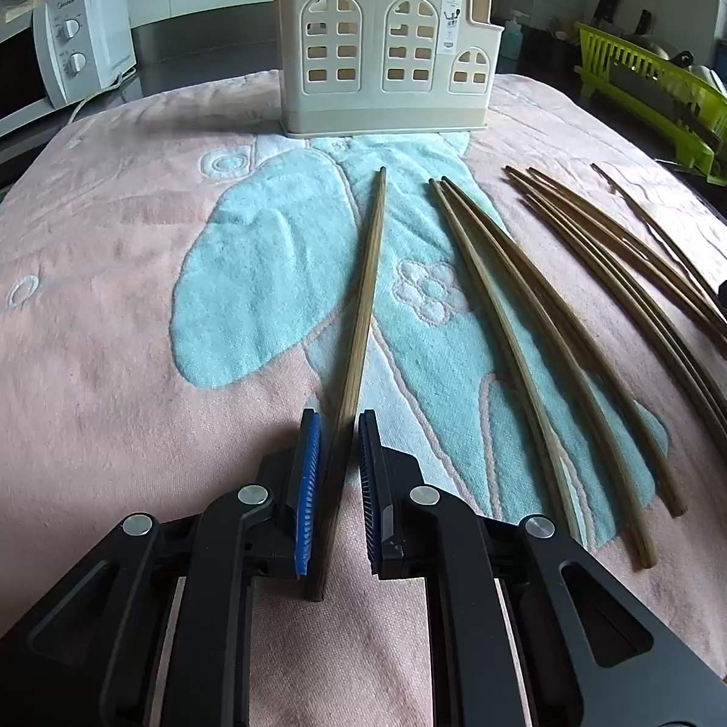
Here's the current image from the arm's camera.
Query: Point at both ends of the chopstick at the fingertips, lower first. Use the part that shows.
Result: <312, 601> and <385, 167>
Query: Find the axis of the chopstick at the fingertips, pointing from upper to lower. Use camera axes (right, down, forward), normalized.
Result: [-0.12, 0.84, -0.53]
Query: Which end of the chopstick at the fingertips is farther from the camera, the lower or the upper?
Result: upper
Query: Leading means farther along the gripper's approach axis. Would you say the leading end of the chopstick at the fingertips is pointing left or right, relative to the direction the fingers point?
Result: right
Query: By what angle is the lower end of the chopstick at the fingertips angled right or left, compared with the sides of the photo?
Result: left by 10°
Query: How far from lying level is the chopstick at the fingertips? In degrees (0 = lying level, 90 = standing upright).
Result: 1°
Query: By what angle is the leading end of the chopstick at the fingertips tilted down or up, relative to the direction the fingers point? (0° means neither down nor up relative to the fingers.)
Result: up by 37°
